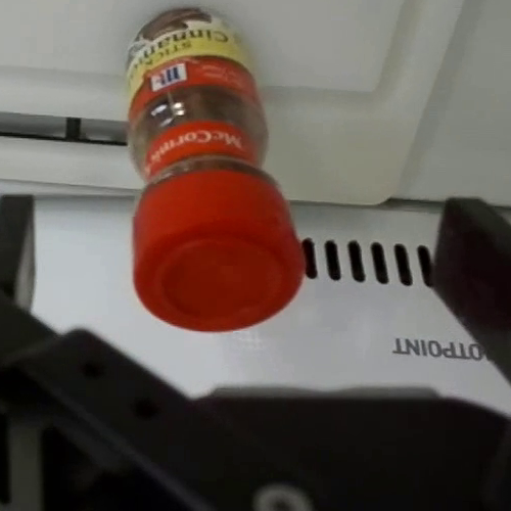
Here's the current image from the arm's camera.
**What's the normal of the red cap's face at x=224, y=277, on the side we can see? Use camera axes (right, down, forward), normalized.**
[0.13, 0.69, -0.72]

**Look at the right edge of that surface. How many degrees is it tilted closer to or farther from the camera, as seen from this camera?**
8° farther

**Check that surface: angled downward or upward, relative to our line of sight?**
Down

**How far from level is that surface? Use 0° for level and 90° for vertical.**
1°

